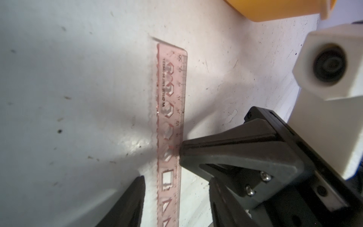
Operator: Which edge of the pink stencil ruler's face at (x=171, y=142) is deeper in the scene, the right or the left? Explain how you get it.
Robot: Normal (right, down, forward): [0.65, 0.23, -0.72]
Result: right
